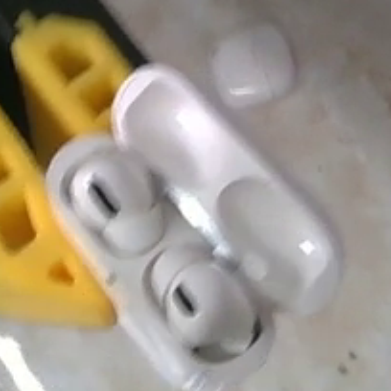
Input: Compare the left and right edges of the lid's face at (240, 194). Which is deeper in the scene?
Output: the left edge
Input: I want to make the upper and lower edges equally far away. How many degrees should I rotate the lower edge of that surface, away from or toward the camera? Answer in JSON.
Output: {"turn": "toward", "degrees": 15}
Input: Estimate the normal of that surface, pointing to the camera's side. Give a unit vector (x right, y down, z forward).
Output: [-0.52, 0.23, -0.82]
